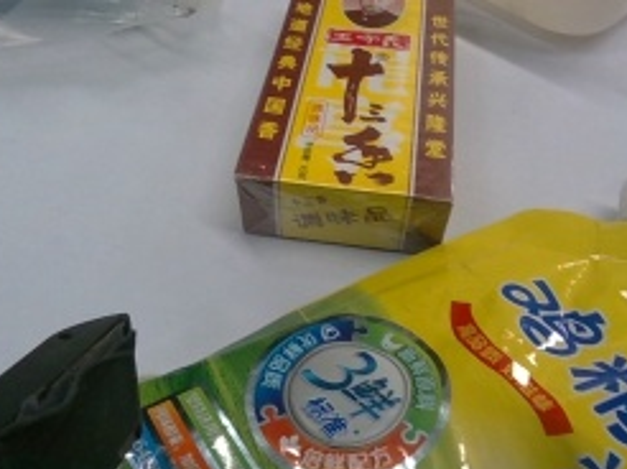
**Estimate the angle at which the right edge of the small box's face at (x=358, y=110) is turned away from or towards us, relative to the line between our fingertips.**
1 degree away.

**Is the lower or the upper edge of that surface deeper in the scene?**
Upper.

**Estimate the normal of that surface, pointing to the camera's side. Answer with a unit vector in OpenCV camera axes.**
x=-0.01, y=-0.64, z=-0.77

